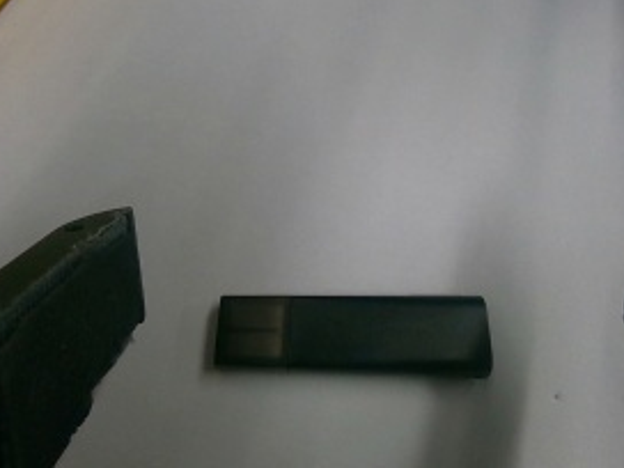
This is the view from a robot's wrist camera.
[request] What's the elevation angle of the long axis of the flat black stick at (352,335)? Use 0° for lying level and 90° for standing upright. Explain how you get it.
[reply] Ends: right (491,339); left (215,330)
Axis, left to right (right, down, forward): x=1.00, y=0.04, z=-0.03
Up: x=0.02, y=-0.37, z=-0.93
Result: 1°.
